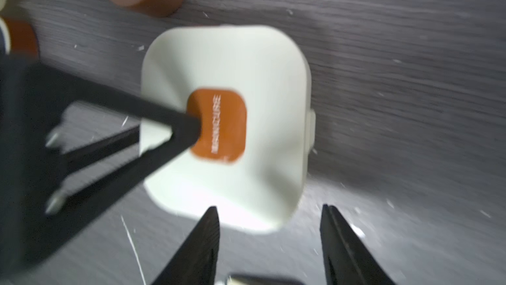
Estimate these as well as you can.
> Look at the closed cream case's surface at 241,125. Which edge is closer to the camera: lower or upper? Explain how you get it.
Normal (right, down, forward): [-0.34, 0.22, -0.91]
Result: Upper.
